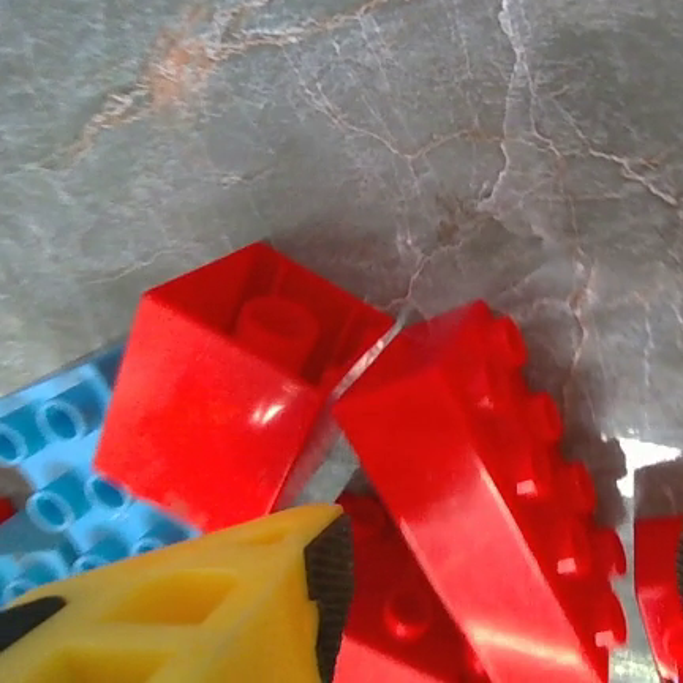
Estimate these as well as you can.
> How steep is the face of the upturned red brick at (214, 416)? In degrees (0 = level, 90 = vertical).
2°
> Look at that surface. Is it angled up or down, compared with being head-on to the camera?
down
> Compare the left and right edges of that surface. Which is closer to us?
right
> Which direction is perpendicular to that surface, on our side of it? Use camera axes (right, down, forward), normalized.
[-0.38, 0.37, -0.85]
